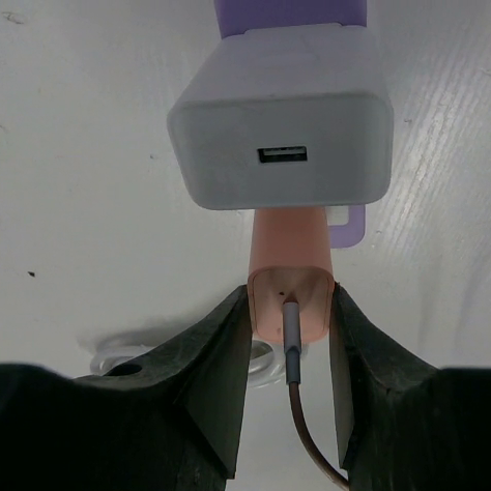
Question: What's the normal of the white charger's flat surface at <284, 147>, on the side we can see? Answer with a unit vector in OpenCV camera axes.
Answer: (-0.17, 0.64, -0.75)

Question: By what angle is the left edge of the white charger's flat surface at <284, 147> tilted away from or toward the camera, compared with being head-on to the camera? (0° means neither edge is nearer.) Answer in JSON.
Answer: {"direction": "away", "degrees": 6}

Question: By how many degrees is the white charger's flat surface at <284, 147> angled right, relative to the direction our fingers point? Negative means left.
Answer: -3

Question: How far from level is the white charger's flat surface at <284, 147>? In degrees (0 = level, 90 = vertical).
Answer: 1 deg.

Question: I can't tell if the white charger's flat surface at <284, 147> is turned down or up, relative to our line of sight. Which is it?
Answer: Down.

